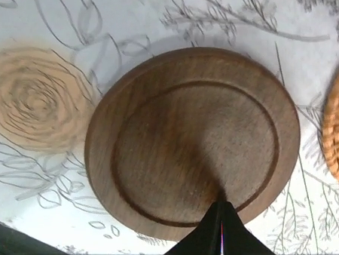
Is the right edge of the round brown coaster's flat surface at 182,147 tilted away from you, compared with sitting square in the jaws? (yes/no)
yes
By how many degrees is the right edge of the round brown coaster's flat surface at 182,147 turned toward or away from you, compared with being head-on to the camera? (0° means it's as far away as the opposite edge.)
away from me by 7 deg
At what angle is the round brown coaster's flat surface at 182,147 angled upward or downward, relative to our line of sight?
downward by 27 deg
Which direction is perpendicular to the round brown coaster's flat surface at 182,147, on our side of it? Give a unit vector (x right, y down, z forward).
x=0.07, y=0.40, z=-0.91
